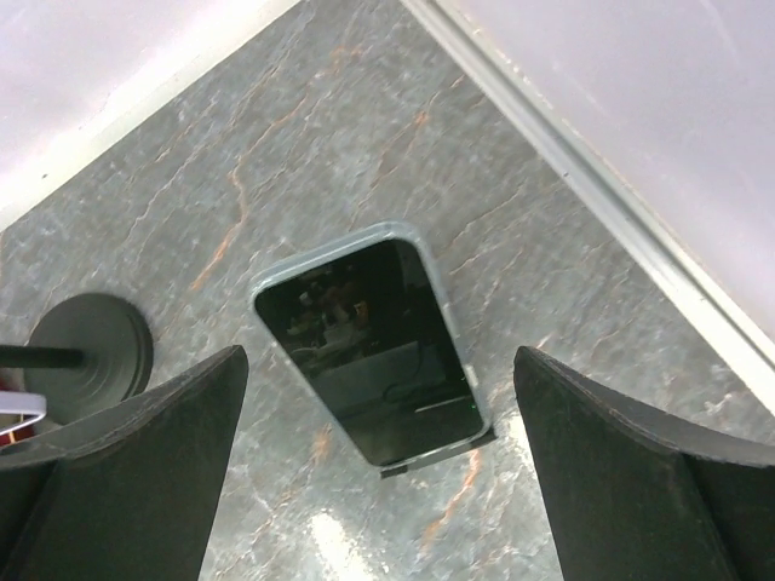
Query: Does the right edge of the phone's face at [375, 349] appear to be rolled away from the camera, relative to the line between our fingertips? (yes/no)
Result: Yes.
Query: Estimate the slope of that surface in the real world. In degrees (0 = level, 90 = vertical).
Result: 52 degrees.
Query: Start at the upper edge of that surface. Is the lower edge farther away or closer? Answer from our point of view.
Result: Farther away.
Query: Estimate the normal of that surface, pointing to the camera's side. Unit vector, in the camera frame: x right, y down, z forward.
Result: (0.16, 0.61, -0.78)
